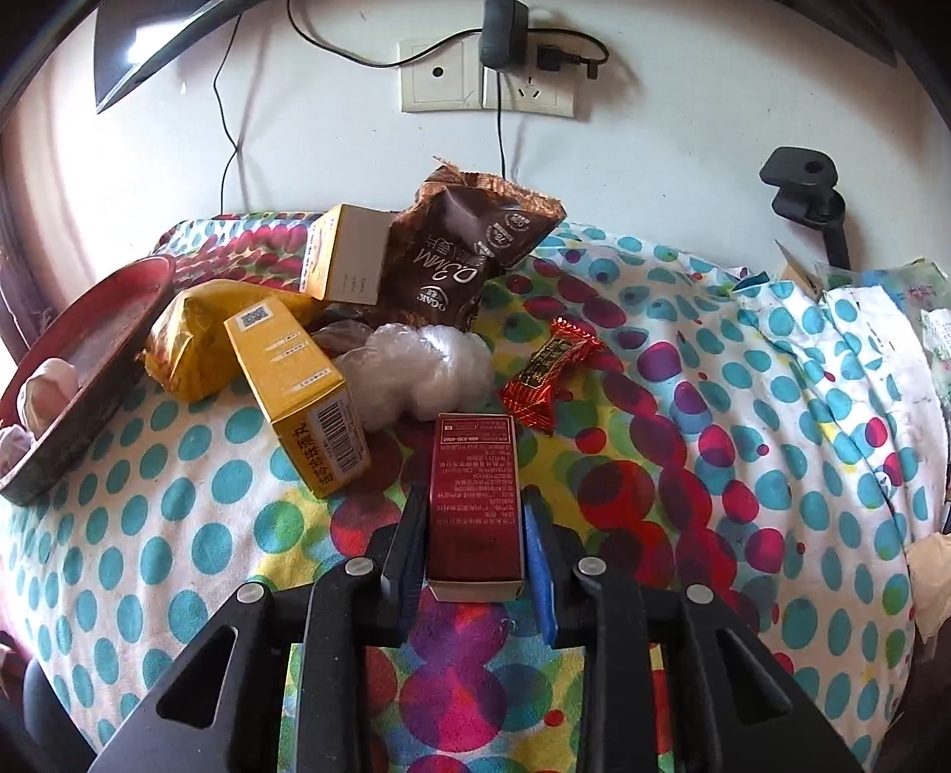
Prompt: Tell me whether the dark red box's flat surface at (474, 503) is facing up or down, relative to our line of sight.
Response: Up

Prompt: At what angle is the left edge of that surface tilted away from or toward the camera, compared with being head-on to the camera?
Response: 2° away

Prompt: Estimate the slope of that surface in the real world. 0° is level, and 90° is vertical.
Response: 1°

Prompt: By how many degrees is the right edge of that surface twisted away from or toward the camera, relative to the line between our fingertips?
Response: 2° toward

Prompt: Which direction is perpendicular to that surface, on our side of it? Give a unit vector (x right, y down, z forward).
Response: x=-0.02, y=-0.70, z=-0.71

